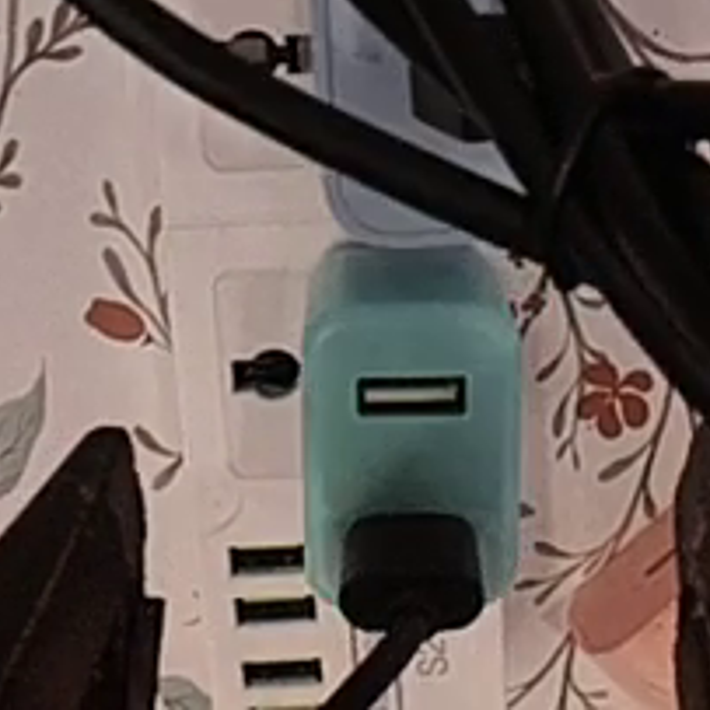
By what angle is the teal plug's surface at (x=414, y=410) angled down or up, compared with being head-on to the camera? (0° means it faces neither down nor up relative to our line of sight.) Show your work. Normal (right, down, forward): [0.03, 0.18, -0.98]
Result: Down by 13 degrees.
